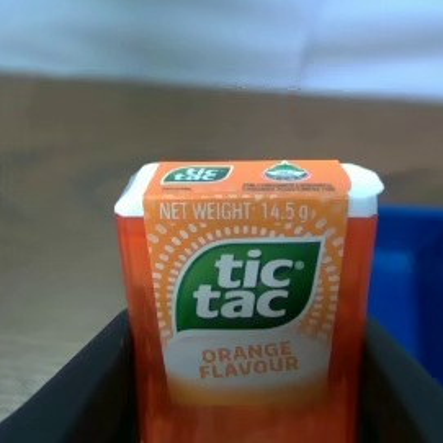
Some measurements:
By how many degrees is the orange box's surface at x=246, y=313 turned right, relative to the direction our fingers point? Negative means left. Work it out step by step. Normal (right, down, forward): x=-0.02, y=0.42, z=-0.91
Fingers: x=0.09, y=-0.56, z=0.82
Result: 4
